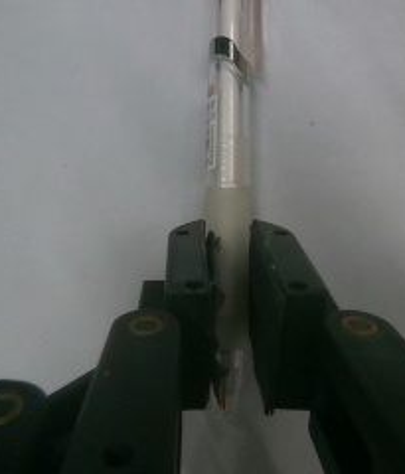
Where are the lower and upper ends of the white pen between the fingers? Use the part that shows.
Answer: (232, 412) and (228, 0)
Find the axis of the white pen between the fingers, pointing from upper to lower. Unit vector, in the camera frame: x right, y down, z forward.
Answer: (0.00, 0.99, -0.11)
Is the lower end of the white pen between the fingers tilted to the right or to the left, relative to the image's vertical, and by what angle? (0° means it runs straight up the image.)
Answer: right by 1 degree
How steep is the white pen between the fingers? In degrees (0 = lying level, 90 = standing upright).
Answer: 6 degrees
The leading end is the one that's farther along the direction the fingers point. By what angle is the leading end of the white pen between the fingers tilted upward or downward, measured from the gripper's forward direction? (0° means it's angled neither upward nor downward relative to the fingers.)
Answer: up by 66 degrees
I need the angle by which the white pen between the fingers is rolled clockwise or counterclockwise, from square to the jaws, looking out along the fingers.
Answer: 0 degrees
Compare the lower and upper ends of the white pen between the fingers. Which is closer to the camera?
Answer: lower
